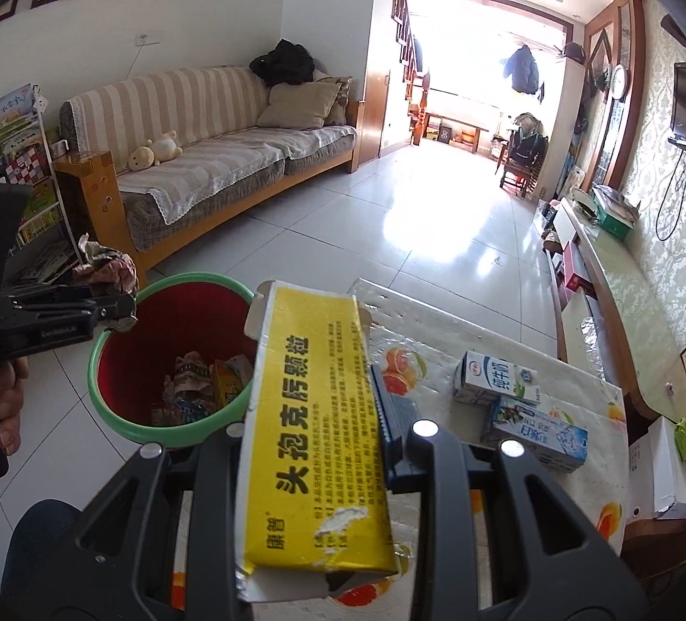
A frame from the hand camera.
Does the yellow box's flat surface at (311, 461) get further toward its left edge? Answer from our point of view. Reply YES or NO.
NO
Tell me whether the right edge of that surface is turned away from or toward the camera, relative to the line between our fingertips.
away
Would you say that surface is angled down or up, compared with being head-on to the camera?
up
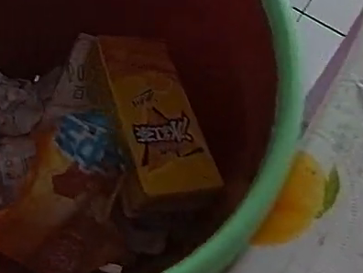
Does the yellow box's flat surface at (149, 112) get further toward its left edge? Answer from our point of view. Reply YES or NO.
NO
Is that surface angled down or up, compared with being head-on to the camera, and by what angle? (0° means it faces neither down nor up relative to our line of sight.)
up by 34°
